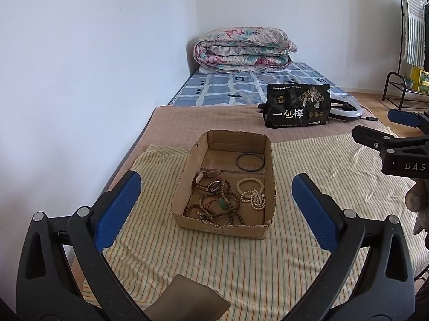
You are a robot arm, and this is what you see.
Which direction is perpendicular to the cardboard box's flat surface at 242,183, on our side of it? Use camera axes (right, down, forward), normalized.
(-0.04, -0.75, -0.67)

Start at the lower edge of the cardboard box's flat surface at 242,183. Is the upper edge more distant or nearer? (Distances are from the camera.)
More distant.

